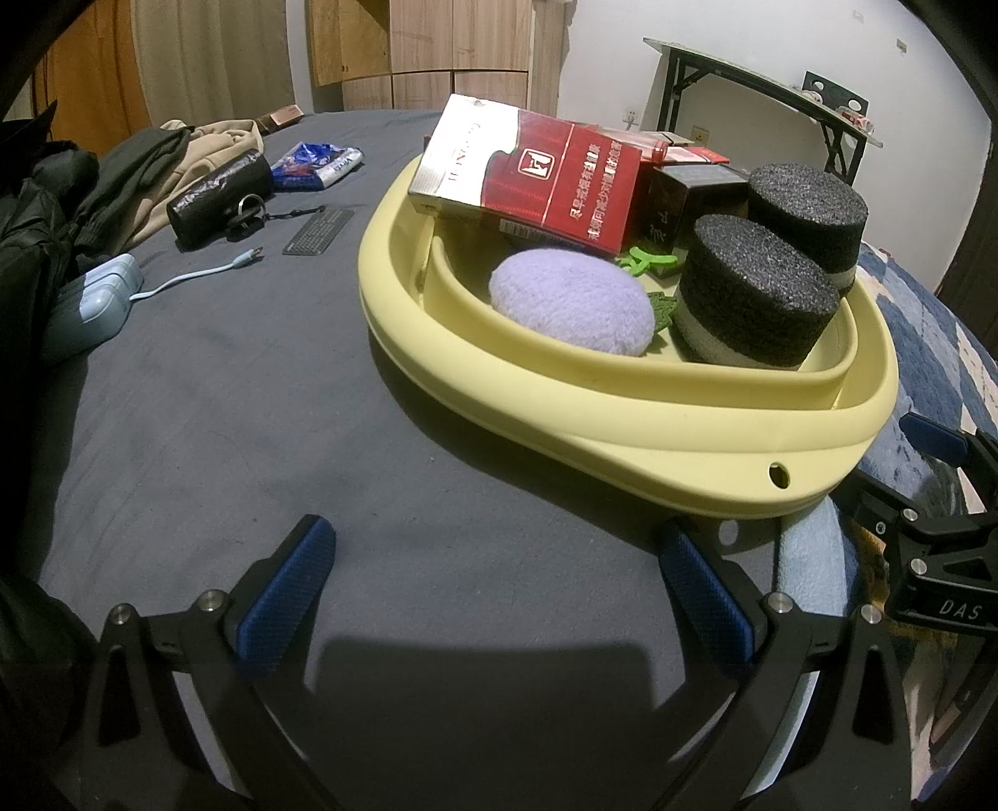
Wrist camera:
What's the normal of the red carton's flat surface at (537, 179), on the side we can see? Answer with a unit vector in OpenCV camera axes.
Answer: [0.03, 0.10, -0.99]
